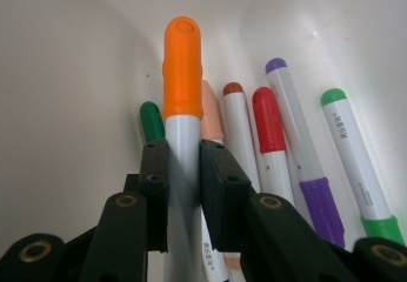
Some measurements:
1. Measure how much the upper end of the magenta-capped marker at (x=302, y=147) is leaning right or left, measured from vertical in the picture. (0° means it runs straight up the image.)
17° left.
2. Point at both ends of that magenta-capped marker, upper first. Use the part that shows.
(x=274, y=58) and (x=332, y=246)
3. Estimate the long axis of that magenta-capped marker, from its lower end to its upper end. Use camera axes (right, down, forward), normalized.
[-0.23, -0.96, 0.14]
